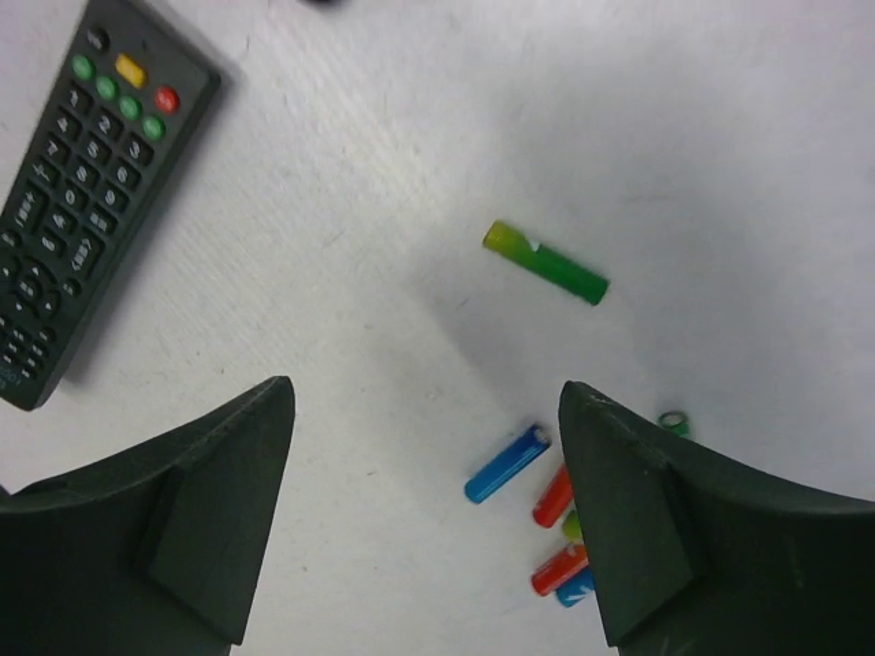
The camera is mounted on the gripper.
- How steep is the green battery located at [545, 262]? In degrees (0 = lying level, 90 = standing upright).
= 3°.
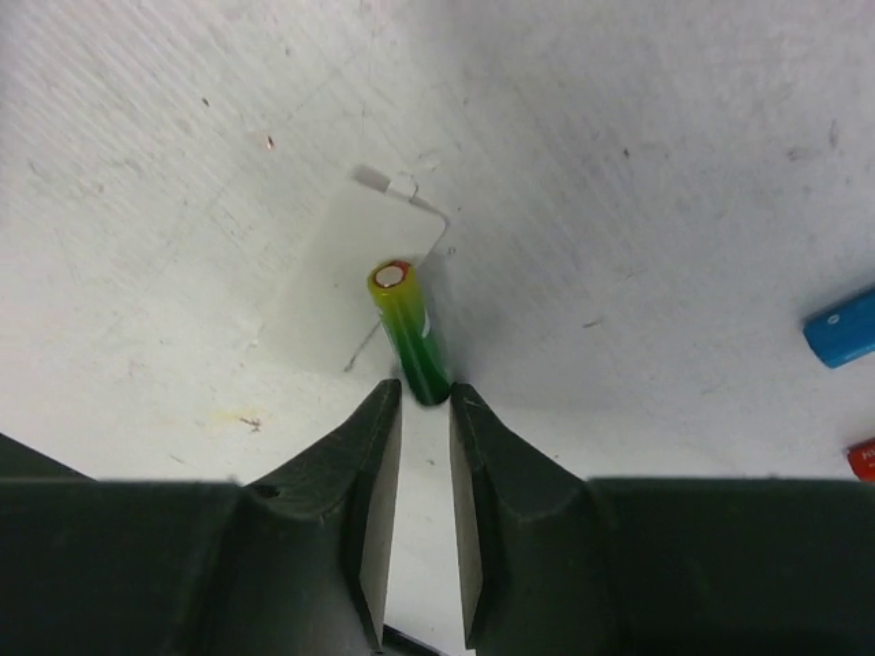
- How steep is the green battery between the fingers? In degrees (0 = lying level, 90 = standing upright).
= 2°.
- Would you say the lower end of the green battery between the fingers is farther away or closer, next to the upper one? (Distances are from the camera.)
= Farther away.
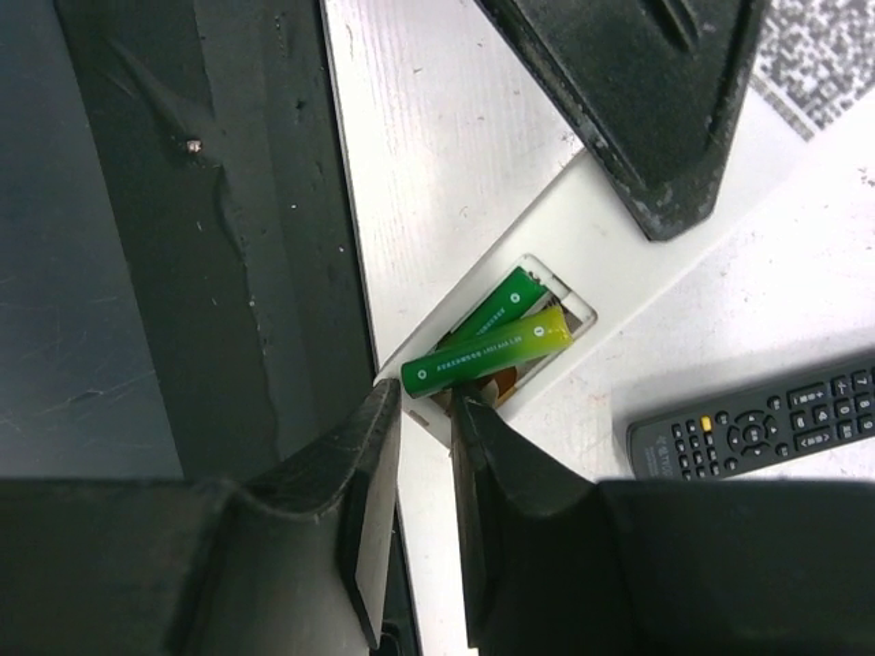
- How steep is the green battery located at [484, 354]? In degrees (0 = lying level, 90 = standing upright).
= 9°.
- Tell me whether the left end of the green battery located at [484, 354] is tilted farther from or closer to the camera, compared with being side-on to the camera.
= Farther from the camera.
